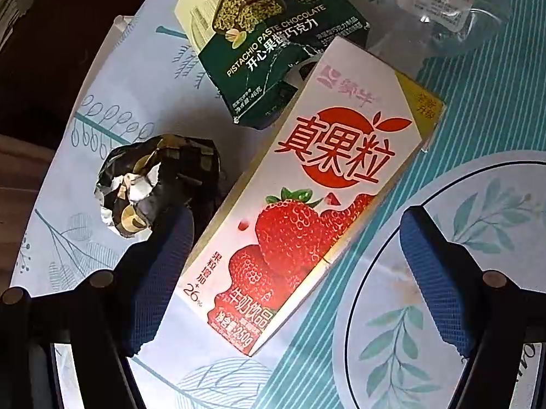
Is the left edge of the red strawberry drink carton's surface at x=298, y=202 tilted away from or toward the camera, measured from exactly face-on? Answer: away
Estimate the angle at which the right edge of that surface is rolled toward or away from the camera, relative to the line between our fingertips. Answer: toward by 18°
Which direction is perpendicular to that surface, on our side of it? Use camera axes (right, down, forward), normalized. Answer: [-0.35, 0.10, -0.93]
